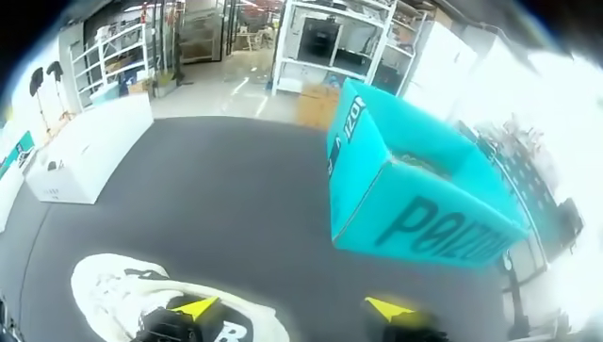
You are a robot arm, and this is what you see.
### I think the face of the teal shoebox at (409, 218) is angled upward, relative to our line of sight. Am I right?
No.

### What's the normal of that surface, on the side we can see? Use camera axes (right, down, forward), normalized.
[-0.09, 0.63, -0.77]

